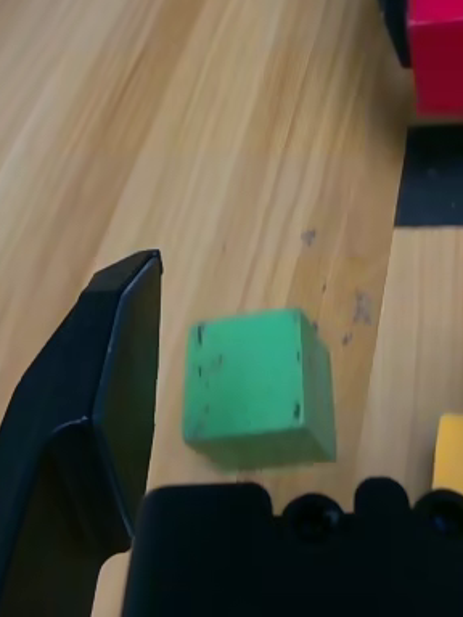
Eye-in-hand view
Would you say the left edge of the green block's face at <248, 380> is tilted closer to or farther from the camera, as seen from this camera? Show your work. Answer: Normal (right, down, forward): (-0.36, -0.42, -0.83)
Result: farther from the camera
